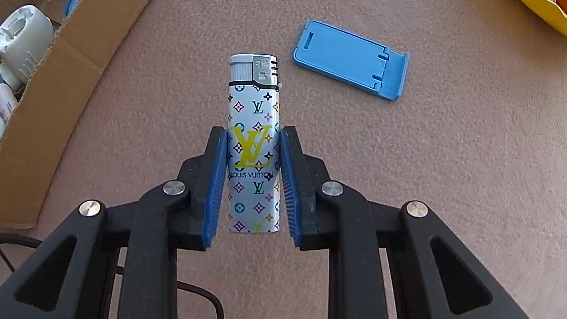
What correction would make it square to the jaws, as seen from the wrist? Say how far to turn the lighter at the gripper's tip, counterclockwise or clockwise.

turn it 1° CCW

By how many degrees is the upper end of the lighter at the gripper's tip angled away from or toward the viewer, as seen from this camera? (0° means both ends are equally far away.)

1° toward

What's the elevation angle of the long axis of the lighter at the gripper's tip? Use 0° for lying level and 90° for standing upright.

10°

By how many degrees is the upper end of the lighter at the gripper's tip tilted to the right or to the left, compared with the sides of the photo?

1° right

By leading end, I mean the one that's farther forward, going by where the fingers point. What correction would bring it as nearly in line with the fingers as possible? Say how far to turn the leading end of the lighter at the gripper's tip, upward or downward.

turn it 59° down

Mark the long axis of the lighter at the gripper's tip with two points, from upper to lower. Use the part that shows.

[256, 54] and [252, 233]

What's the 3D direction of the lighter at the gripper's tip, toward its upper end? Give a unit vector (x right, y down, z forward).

[0.01, -1.00, -0.06]

